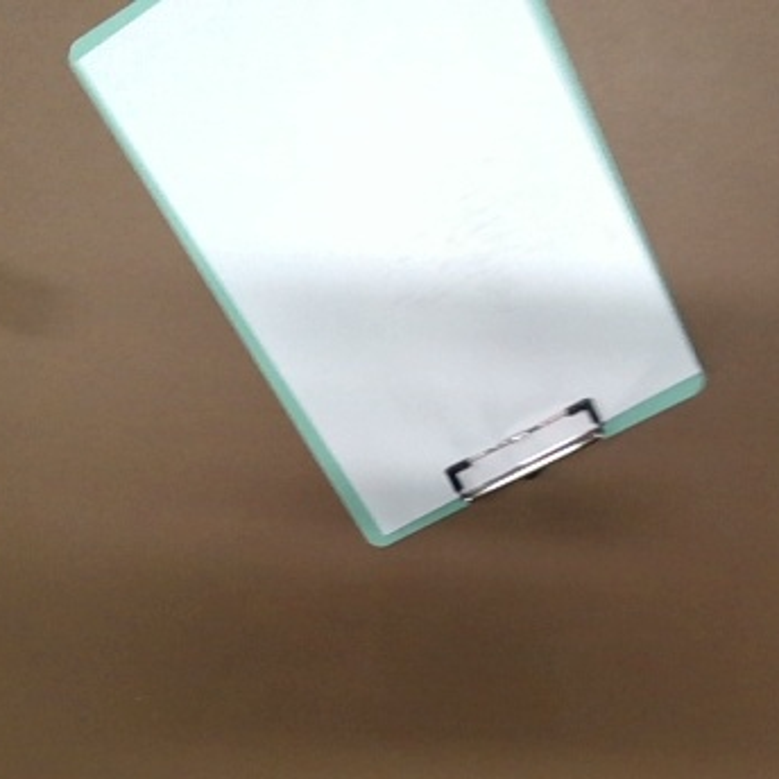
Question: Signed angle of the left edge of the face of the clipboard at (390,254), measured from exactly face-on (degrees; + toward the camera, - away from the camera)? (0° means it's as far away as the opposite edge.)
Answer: -6

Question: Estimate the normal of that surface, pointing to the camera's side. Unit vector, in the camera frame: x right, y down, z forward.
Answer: (-0.11, 0.23, -0.97)

